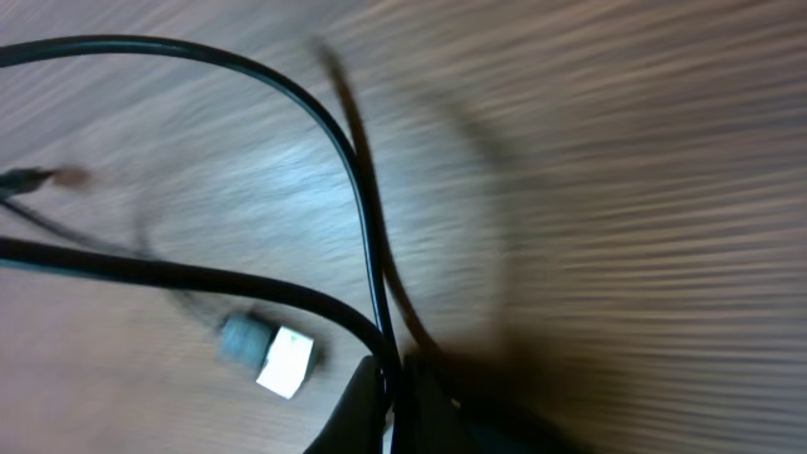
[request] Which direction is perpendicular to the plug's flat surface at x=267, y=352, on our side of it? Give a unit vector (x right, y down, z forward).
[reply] x=-0.44, y=0.12, z=-0.89
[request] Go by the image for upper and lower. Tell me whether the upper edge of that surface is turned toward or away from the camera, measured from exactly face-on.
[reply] toward
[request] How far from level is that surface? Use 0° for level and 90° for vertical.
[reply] 2°
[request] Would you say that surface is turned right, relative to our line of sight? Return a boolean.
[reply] false
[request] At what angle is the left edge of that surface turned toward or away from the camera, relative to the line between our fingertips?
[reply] away by 26°
